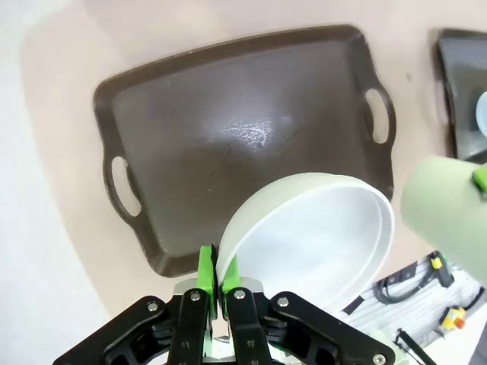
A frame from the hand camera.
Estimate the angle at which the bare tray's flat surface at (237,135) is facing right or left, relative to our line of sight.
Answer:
7 degrees right
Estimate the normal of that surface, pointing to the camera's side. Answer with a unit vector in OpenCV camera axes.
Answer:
[0.14, 0.21, -0.97]
